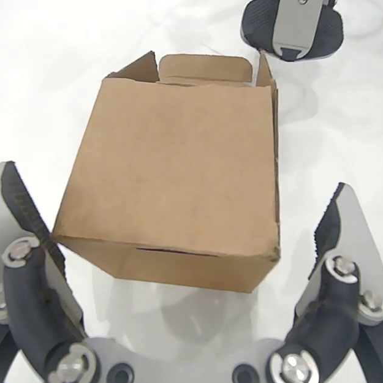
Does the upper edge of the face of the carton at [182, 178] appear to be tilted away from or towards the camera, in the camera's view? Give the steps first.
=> Normal (right, down, forward): (-0.03, -0.43, -0.90)
Result: away
